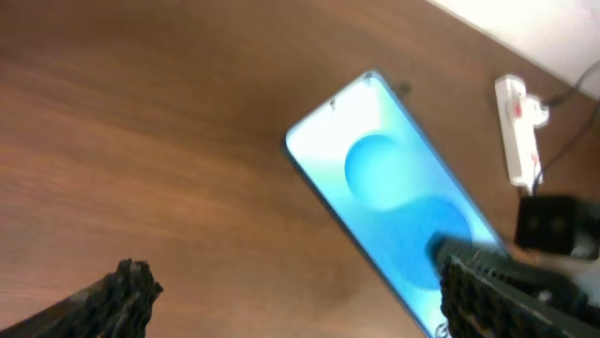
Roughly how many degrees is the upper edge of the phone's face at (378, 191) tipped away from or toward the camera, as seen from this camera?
2° away
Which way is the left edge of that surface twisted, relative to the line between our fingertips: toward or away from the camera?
toward
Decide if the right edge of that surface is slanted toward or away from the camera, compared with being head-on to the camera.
away
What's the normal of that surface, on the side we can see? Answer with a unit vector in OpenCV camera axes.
[0.17, -0.11, -0.98]
